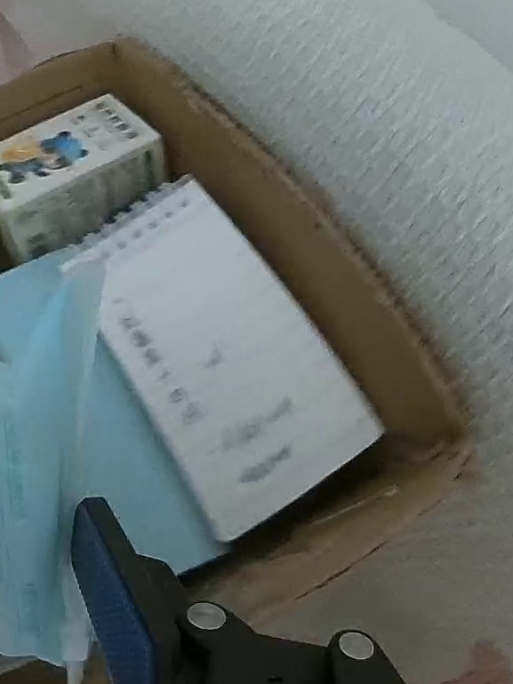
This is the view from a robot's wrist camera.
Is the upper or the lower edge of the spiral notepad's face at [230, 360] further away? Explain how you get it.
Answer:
Normal (right, down, forward): (-0.09, -0.29, -0.95)
Result: Upper
